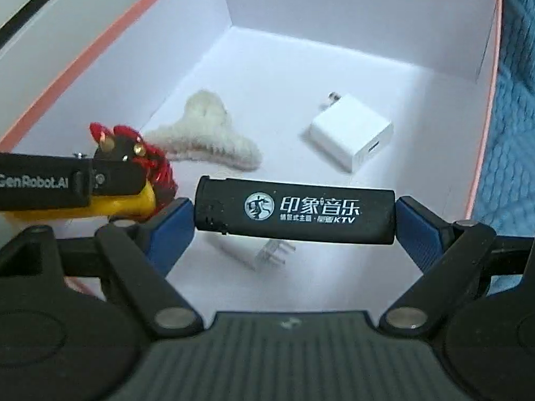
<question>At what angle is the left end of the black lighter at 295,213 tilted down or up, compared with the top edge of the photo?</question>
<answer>4 deg up</answer>
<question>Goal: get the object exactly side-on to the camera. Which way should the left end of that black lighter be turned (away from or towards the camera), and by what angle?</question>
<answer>turn it 4 deg towards the camera</answer>
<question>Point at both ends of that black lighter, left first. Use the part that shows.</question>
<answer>193,203 and 396,219</answer>
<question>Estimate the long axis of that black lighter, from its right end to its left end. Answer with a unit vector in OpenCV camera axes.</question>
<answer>x=-0.99, y=-0.09, z=0.14</answer>
